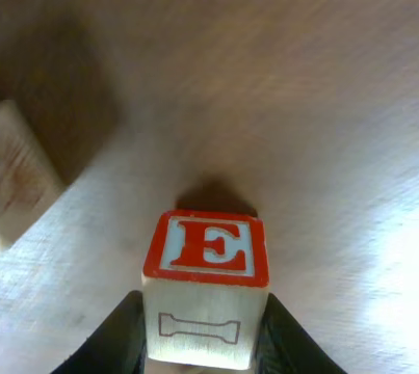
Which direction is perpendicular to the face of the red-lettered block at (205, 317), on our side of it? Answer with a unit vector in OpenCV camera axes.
[-0.04, 0.42, -0.91]

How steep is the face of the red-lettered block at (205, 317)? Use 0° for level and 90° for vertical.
5 degrees.

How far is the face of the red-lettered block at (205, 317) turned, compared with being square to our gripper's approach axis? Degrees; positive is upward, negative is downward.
0

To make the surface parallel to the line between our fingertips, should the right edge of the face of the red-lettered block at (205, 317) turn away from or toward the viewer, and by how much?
Turn it 3 degrees away from the viewer.

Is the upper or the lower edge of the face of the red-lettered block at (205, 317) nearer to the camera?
The upper edge.

